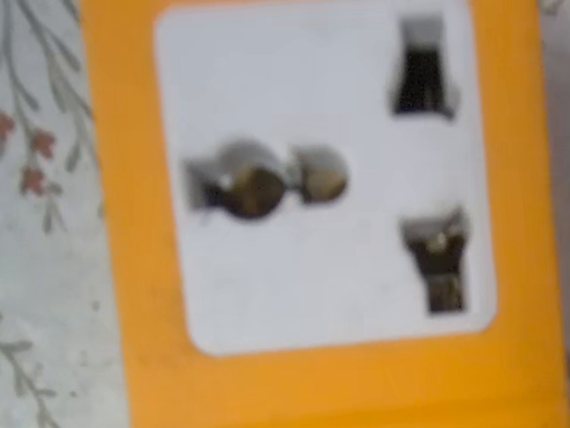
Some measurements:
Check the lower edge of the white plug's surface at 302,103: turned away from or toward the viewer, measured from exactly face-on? toward the viewer
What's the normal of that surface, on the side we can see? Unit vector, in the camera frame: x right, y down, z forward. x=-0.17, y=-0.40, z=-0.90
